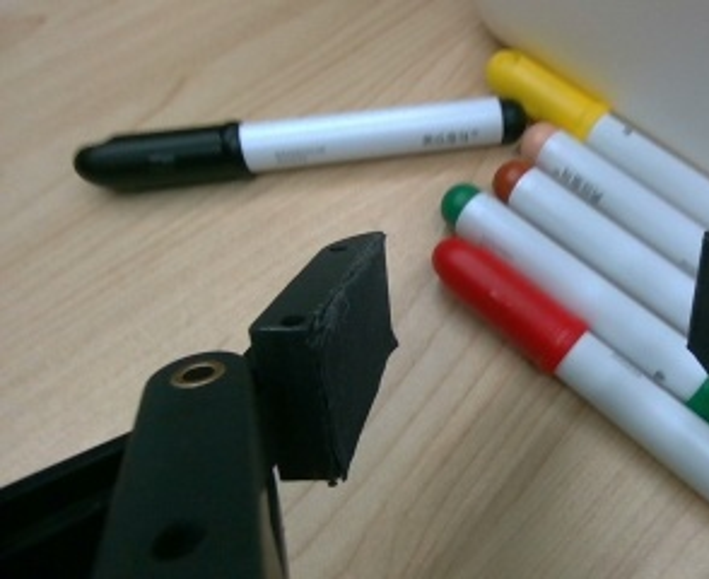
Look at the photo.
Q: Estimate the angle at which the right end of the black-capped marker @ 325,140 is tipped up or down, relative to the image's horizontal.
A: Up by 7°
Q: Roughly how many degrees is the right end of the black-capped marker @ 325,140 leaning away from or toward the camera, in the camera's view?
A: Toward the camera by 5°
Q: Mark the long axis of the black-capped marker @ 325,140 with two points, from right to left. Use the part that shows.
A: 526,116 and 75,170
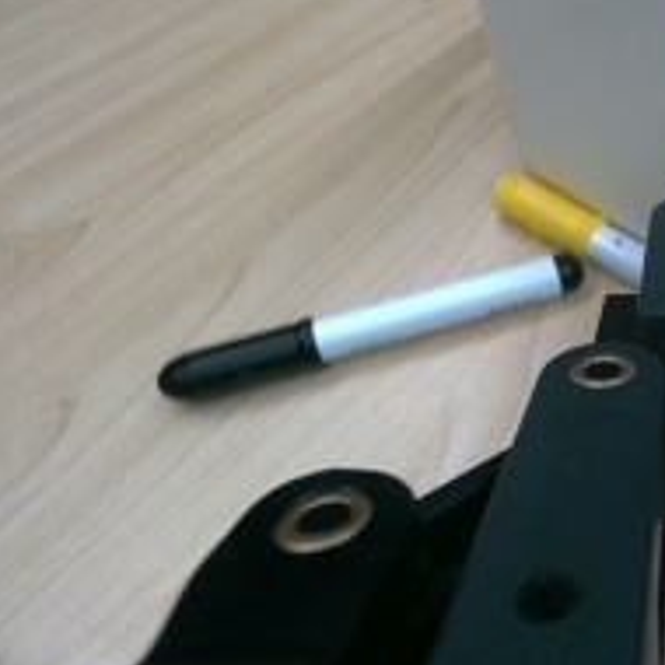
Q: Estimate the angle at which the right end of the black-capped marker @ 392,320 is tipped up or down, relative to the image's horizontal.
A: Up by 16°
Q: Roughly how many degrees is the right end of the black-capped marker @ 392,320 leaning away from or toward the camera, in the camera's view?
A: Toward the camera by 6°
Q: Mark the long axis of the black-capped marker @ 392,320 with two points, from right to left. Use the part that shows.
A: 582,266 and 159,387
